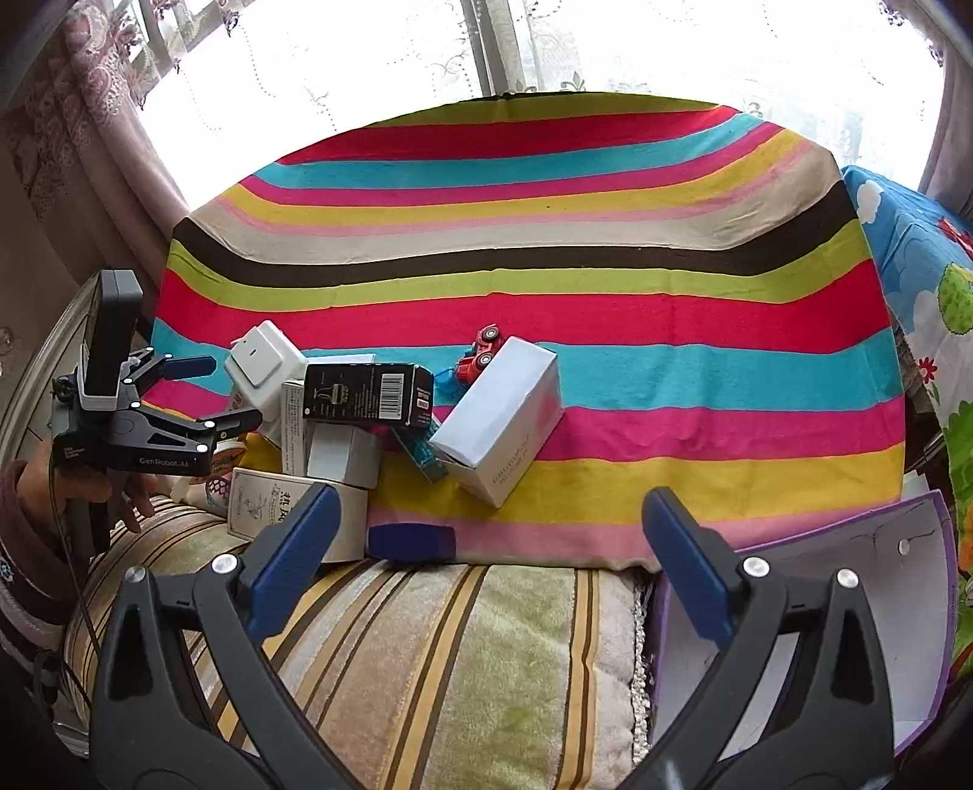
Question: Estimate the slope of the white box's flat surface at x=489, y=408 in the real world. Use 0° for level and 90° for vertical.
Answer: 1 degree

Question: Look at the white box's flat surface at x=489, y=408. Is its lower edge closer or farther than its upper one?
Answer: closer

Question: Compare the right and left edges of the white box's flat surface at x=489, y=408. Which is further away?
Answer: left

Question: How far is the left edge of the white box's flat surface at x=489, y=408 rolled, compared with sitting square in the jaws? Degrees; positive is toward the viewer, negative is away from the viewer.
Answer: -11

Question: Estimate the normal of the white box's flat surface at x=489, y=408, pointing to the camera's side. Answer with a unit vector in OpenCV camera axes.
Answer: x=-0.20, y=-0.57, z=-0.80

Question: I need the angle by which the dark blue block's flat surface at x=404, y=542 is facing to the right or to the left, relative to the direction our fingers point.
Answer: 13 degrees left

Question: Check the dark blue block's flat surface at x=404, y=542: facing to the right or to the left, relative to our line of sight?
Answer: left

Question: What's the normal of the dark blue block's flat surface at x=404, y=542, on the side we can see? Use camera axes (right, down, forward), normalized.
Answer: x=-0.18, y=-0.39, z=-0.90

